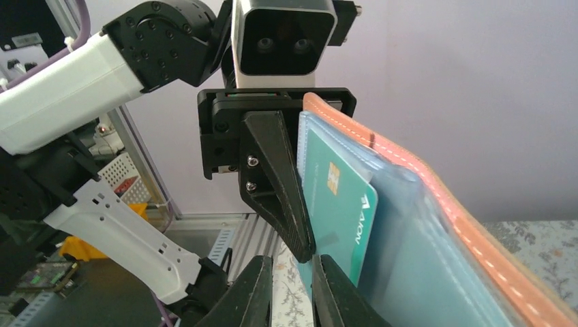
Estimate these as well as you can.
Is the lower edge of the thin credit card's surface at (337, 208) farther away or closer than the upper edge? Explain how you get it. Normal (right, down, forward): (-0.94, 0.11, -0.31)
Result: farther away
